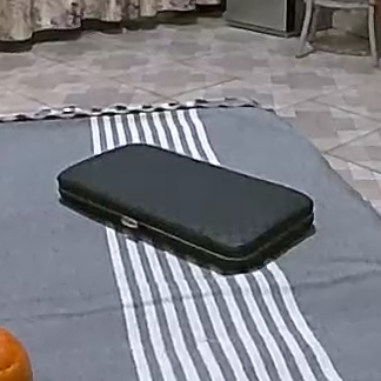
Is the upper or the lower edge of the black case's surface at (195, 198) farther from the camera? upper
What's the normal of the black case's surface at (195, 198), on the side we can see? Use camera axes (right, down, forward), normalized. [-0.03, -0.89, -0.45]
